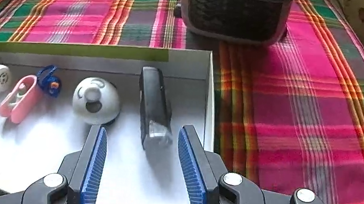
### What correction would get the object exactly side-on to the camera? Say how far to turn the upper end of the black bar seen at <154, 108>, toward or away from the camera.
turn it 36 deg toward the camera

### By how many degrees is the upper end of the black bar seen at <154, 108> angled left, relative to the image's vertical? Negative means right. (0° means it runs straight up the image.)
5

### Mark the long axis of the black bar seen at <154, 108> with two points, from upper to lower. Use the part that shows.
<151, 66> and <158, 150>

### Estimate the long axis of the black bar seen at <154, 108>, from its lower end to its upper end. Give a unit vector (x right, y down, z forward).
(-0.14, -0.81, 0.57)

